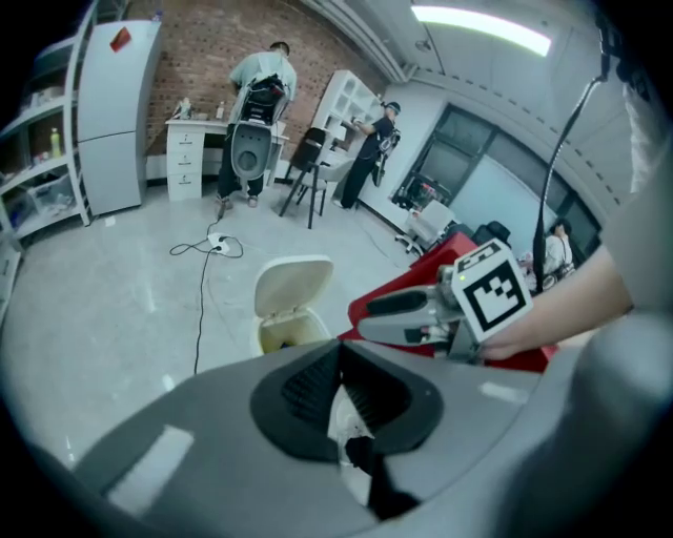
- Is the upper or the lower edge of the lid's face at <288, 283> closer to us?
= upper
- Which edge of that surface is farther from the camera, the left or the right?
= right
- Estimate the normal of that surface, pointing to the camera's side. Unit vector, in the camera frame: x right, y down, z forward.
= [0.46, 0.77, -0.44]
